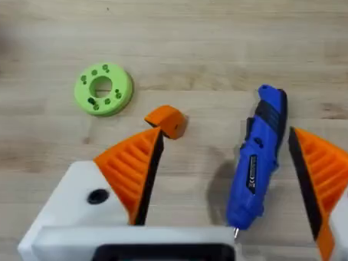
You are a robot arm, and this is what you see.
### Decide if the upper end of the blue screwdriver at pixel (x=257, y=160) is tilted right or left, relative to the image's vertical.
Right

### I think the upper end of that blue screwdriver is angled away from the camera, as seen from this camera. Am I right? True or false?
True

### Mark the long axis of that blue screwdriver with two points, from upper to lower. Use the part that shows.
(x=277, y=87) and (x=236, y=237)

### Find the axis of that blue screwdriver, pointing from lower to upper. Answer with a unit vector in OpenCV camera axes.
x=0.34, y=-0.92, z=0.21

